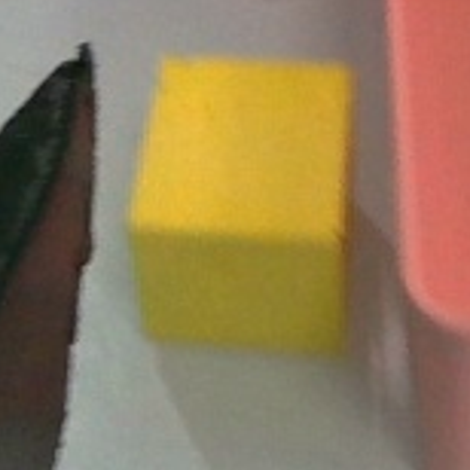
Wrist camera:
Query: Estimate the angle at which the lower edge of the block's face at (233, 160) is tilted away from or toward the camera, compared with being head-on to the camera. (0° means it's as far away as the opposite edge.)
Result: toward by 40°
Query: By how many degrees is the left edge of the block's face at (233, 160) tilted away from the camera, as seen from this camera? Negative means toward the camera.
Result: 4
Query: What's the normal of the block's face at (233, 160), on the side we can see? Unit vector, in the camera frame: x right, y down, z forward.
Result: (-0.05, -0.60, -0.80)
